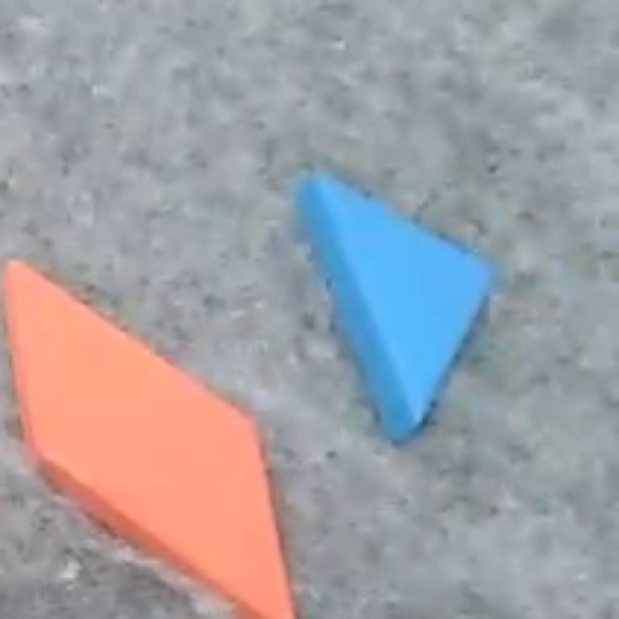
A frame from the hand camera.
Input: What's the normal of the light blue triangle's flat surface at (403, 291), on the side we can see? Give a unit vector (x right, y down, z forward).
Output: x=0.41, y=-0.47, z=-0.78
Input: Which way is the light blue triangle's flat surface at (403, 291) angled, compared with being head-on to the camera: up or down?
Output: Up
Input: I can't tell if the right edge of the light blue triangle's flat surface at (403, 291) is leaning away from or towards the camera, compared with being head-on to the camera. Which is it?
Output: Away
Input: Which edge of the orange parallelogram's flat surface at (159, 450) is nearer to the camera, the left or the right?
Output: Left
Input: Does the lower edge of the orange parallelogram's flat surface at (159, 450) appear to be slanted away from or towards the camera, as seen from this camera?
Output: Towards
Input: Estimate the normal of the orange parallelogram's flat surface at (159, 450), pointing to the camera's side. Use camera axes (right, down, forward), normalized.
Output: x=0.35, y=-0.44, z=-0.82
